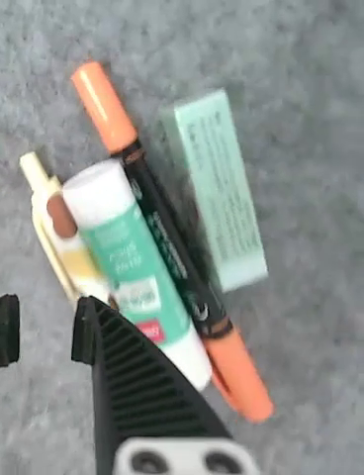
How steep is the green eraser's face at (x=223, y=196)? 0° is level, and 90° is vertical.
4°.

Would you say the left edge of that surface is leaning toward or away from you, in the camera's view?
Toward me.

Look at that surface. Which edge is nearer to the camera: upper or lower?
The upper edge.

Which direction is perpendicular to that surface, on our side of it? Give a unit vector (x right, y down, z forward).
x=0.35, y=0.22, z=-0.91

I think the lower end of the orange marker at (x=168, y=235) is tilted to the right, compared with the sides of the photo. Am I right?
Yes.

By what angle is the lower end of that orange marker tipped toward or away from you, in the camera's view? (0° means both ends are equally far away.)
17° away from me.

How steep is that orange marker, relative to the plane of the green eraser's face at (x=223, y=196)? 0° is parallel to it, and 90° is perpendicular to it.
5°.

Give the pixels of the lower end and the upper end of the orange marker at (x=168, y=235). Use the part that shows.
(x=260, y=421) and (x=84, y=64)

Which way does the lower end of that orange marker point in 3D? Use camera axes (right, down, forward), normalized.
x=0.41, y=0.87, z=0.27

